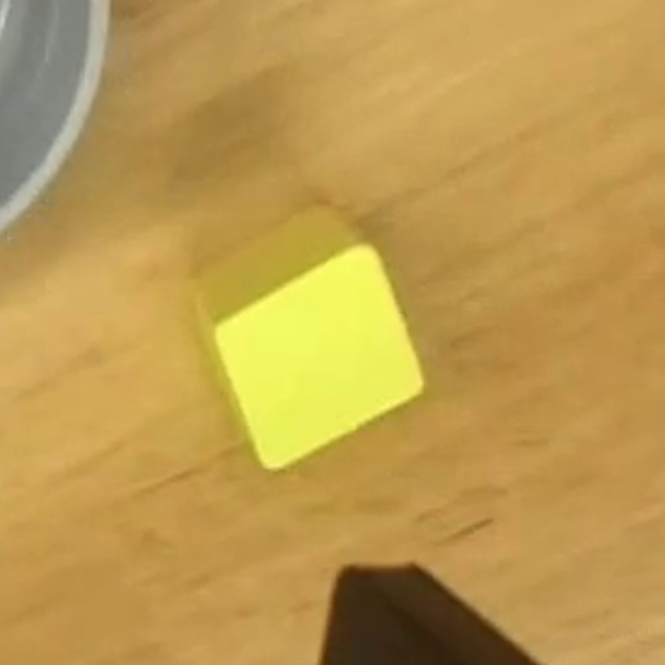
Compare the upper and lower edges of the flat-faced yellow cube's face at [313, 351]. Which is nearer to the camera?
Upper
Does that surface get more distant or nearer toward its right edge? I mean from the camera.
More distant
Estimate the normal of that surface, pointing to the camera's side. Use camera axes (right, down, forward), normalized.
x=0.19, y=0.25, z=-0.95
